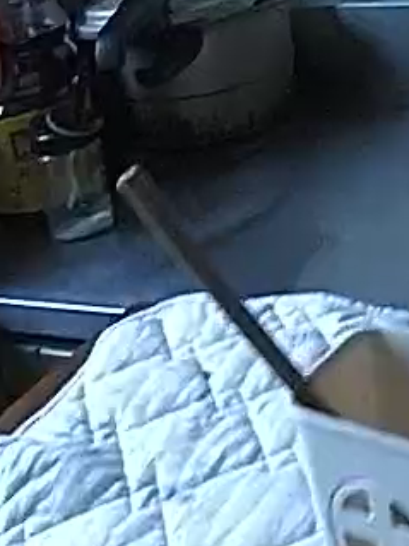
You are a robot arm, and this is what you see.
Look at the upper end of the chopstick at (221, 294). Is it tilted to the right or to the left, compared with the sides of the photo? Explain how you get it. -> Ends: upper (121, 173); lower (323, 414)
Result: to the left
